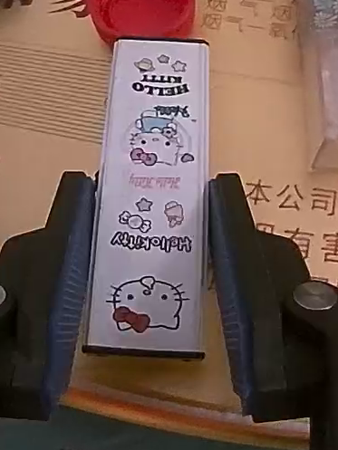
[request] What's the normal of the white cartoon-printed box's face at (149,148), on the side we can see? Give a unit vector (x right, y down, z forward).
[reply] x=0.02, y=-0.31, z=-0.95
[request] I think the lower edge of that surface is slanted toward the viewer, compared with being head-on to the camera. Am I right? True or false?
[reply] true
